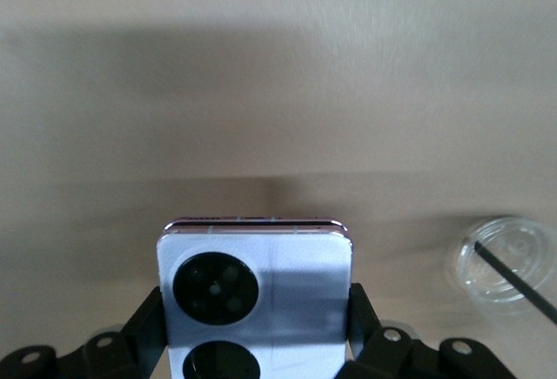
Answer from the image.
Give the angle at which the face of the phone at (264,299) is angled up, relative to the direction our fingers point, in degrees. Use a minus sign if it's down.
-7

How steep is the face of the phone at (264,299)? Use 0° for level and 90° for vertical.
6°

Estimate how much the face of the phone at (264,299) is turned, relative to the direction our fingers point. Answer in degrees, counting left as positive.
-1

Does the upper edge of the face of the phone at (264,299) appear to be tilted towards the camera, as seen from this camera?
Yes

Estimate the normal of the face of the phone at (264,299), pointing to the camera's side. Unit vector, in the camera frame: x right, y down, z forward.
x=0.03, y=0.29, z=-0.96

